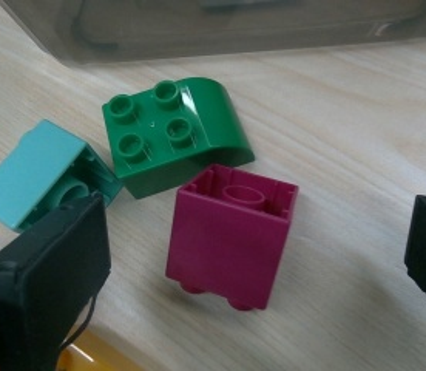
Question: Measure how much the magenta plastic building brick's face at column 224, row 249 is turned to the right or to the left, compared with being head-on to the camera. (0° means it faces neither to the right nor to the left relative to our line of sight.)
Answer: 14 deg left.

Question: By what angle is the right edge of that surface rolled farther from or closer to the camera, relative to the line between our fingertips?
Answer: 12 deg closer.

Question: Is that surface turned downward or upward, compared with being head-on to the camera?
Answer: Down.

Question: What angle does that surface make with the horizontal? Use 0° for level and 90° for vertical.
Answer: 40 deg.

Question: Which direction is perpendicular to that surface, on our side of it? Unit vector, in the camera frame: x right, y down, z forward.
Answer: (-0.25, 0.27, -0.93)

